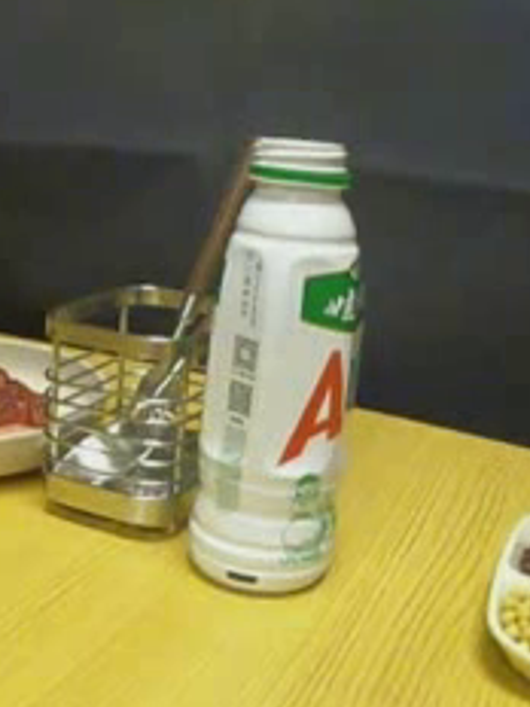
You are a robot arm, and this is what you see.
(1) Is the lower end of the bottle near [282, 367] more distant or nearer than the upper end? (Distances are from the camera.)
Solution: more distant
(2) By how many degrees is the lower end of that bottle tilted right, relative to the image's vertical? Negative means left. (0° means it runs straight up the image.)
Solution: -6
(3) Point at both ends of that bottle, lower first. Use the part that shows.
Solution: [251, 593] and [298, 139]
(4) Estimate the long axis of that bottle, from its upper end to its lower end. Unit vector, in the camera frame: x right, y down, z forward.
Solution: [-0.09, 0.98, 0.17]
